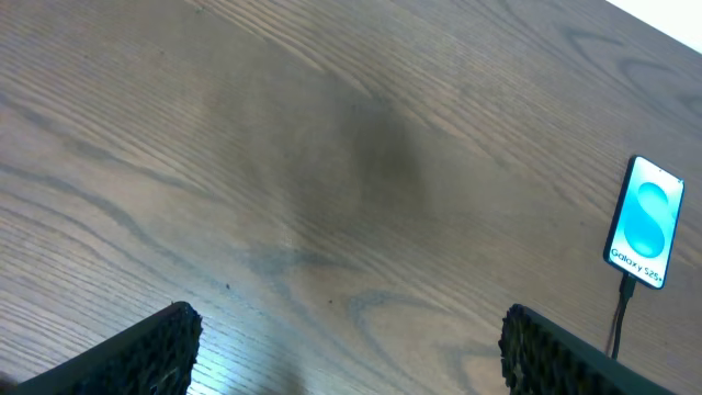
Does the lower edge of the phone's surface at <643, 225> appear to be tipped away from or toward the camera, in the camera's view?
Toward.
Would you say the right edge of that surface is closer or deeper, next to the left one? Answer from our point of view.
Deeper.
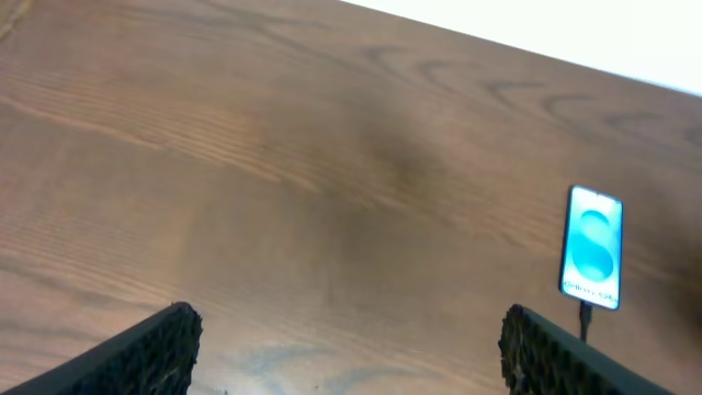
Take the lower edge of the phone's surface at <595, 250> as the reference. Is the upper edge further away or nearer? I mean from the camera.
Further away.
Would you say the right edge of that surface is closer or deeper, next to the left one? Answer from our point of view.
Deeper.
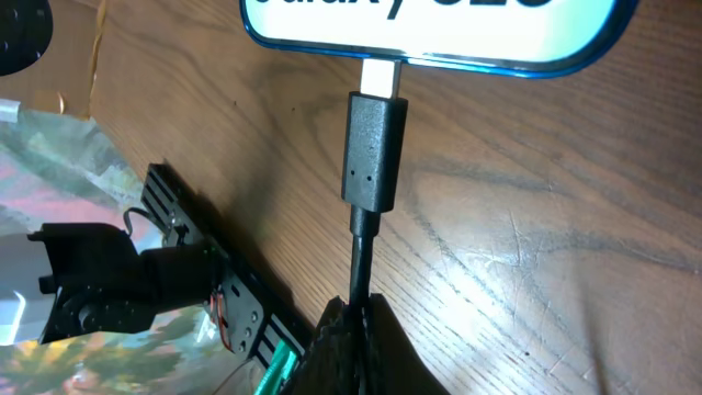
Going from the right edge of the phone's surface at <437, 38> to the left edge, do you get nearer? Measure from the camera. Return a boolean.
False
